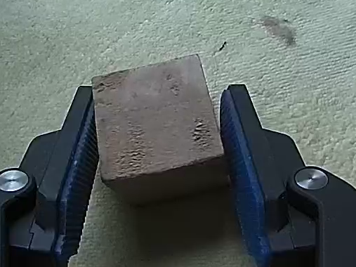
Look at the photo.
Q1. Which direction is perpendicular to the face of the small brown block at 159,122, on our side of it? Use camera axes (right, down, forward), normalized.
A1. (-0.14, -0.35, -0.93)

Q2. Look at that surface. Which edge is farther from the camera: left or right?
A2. Left

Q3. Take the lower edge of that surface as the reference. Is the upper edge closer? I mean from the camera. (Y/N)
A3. N

